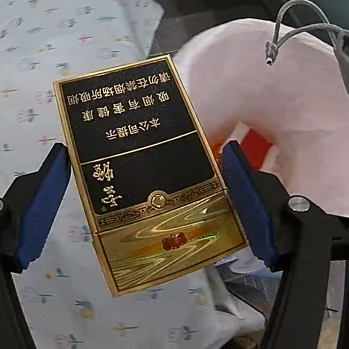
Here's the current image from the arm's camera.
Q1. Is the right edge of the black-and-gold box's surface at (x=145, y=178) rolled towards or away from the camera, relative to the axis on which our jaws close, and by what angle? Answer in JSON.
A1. {"direction": "away", "degrees": 1}

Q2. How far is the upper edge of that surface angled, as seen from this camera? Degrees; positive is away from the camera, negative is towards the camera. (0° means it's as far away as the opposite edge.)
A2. 11

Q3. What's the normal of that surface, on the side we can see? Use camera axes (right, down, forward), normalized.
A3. x=0.13, y=-0.20, z=-0.97

